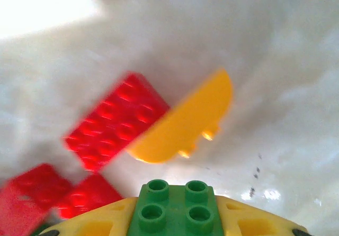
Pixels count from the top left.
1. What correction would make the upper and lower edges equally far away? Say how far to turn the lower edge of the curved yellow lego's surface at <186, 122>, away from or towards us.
turn it 13 deg towards us
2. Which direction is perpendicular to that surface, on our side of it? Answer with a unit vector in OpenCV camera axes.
x=-0.13, y=0.20, z=-0.97
